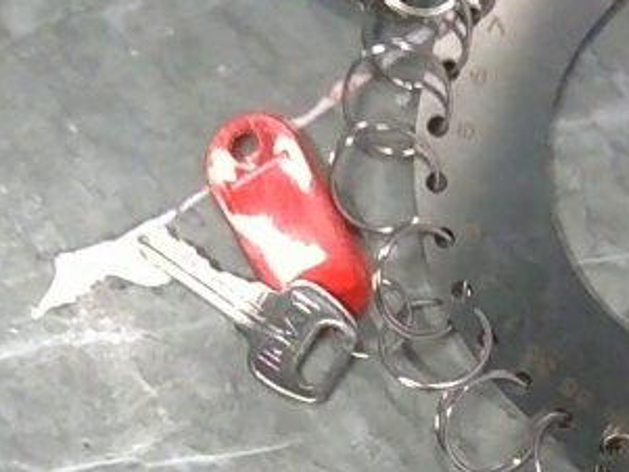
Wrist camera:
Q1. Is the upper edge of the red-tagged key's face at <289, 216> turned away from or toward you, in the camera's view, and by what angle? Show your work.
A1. Normal (right, down, forward): (-0.17, -0.06, -0.98)
Result: Away from me by 5 degrees.

